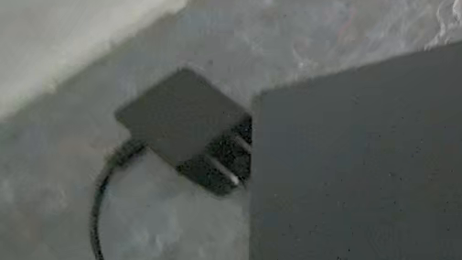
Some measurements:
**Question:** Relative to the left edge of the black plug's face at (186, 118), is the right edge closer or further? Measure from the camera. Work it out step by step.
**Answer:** Normal (right, down, forward): x=-0.57, y=-0.54, z=-0.62
Result: Closer.

